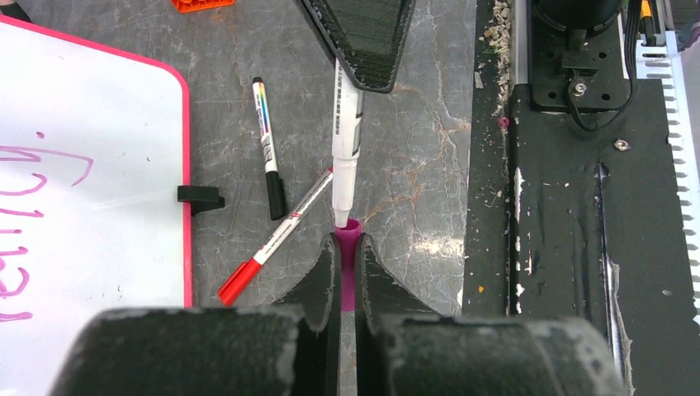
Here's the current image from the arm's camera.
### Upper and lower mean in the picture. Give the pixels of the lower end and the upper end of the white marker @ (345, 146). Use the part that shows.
(342, 227) and (350, 60)

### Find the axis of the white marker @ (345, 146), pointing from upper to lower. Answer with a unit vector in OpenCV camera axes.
(-0.05, 0.88, 0.47)

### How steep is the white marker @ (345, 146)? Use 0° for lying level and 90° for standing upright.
45°.

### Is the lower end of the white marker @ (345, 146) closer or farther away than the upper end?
Farther away.

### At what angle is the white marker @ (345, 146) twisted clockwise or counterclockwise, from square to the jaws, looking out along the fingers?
4° clockwise.

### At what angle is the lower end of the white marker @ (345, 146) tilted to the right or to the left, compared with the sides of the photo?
3° to the left.

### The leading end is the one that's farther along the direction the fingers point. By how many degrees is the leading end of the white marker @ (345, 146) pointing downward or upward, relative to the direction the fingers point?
68° upward.

